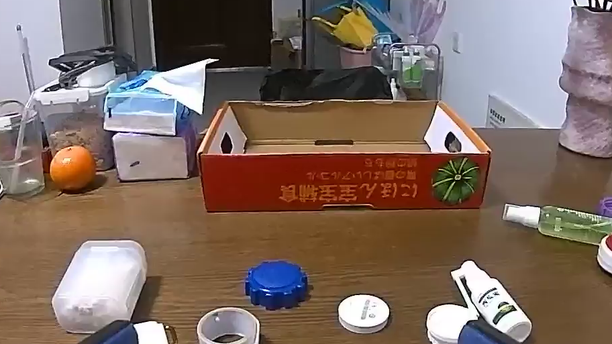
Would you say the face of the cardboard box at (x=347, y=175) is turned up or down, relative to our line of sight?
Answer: down
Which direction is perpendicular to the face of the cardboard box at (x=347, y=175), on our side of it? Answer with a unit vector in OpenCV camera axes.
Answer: (0.02, 0.42, -0.91)
